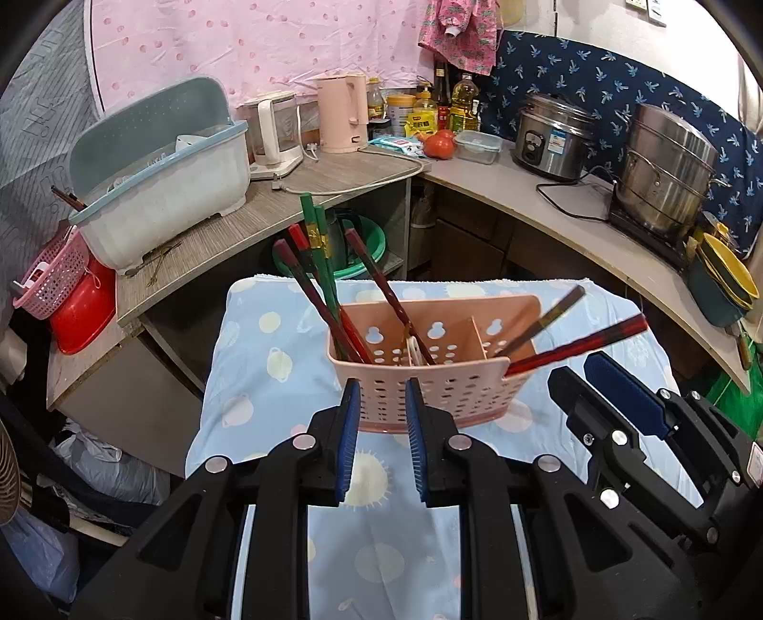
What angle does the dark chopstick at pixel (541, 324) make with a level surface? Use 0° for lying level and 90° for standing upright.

66°

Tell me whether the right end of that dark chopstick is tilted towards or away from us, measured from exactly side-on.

towards us

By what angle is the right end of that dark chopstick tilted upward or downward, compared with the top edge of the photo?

39° upward

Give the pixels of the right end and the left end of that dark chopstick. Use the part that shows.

(583, 287) and (496, 358)

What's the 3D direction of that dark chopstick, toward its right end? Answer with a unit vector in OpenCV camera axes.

x=0.40, y=-0.57, z=-0.72

